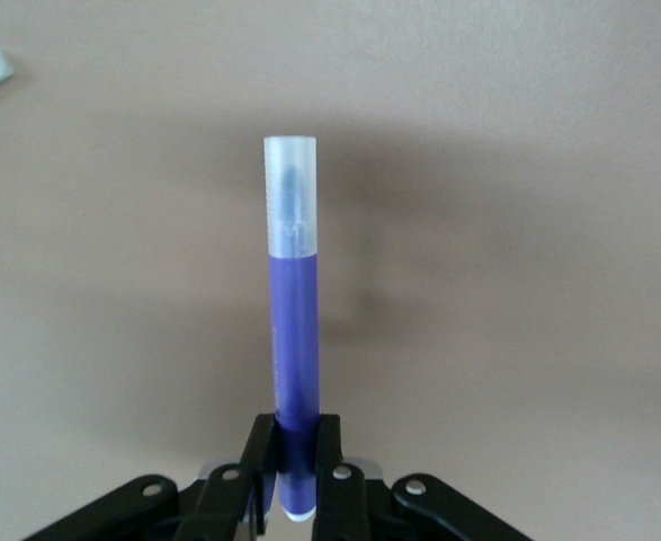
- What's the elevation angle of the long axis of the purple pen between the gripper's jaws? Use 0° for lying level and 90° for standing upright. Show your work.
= Ends: upper column 291, row 136; lower column 298, row 521
Axis, lower to upper (right, down, forward): [0.00, -0.99, -0.17]
Up: [-0.12, 0.41, -0.90]
Result: 15°
